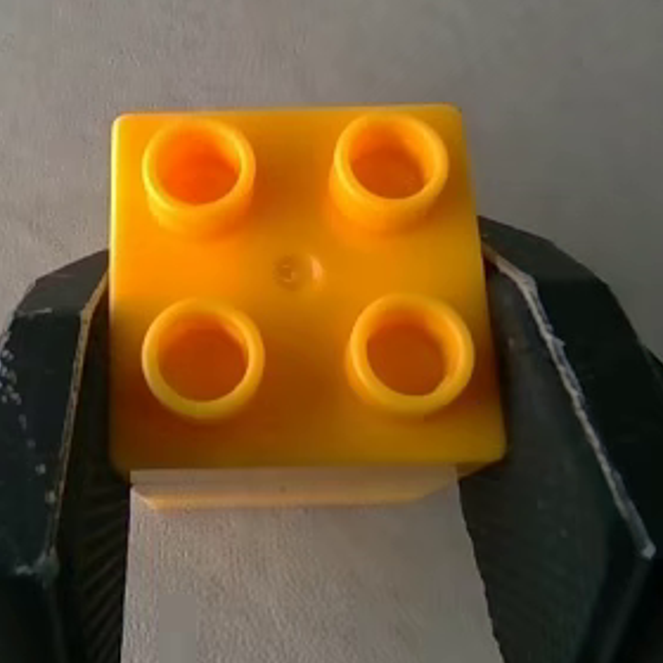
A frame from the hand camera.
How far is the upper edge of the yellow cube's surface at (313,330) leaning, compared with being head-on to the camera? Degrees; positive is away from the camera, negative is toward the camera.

12

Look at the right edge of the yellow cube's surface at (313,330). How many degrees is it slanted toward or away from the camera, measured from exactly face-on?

away from the camera by 3 deg

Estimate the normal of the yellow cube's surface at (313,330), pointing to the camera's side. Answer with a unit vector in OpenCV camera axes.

x=0.07, y=-0.21, z=-0.98

